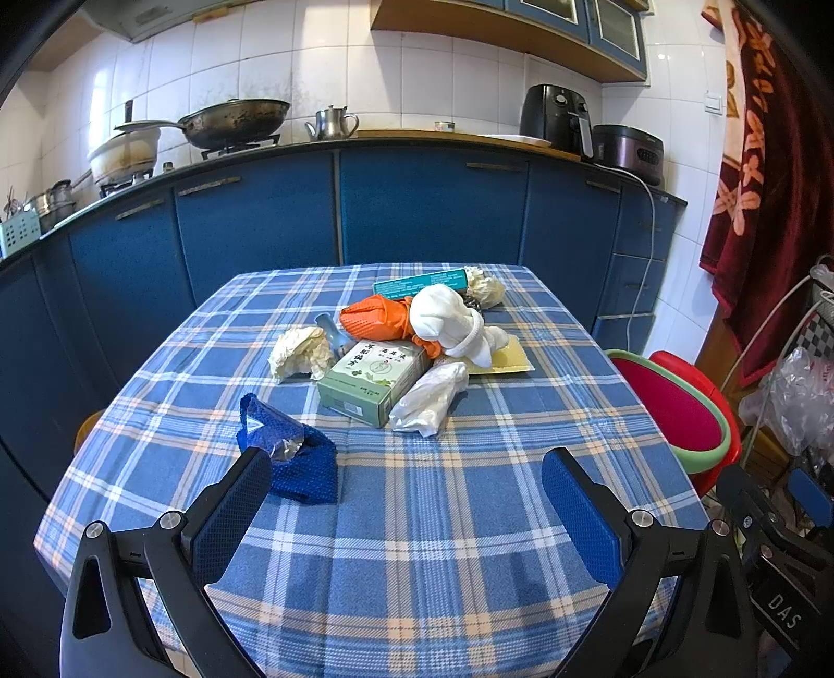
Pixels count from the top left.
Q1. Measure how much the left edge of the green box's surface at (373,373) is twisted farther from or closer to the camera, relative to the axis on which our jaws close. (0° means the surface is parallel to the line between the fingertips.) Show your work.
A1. Normal (right, down, forward): [0.03, -0.85, -0.53]
Line between the fingertips: [1.00, 0.01, 0.04]
Result: 1 degree closer to the camera

